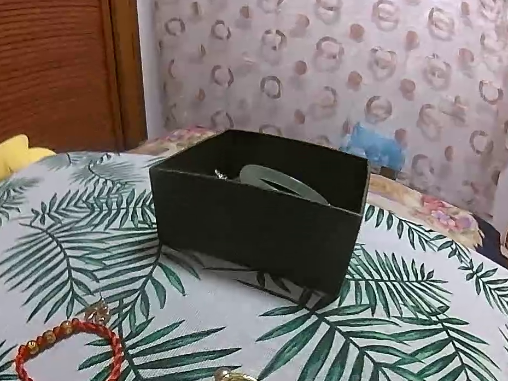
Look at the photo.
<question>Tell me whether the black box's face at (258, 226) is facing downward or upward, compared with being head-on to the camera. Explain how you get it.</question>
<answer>Normal (right, down, forward): [-0.34, 0.37, -0.87]
Result: Downward</answer>
